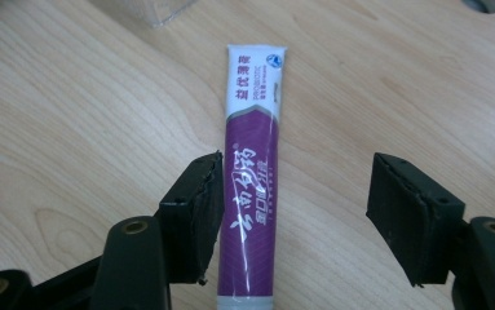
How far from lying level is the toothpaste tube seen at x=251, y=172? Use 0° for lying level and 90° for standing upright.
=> 3°.
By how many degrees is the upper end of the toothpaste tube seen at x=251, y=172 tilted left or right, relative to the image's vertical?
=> 2° right.
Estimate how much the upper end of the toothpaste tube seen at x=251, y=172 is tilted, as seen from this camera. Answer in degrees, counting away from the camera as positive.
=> 25
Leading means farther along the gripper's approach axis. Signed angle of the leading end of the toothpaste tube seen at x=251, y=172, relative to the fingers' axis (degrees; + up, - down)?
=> 48
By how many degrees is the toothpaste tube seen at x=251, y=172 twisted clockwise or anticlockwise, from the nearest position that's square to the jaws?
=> 0°.
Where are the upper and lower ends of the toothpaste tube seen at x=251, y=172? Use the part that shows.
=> x=256, y=43 and x=246, y=309
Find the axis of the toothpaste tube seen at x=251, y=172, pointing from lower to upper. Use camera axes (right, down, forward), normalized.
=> (0.04, -0.91, 0.41)
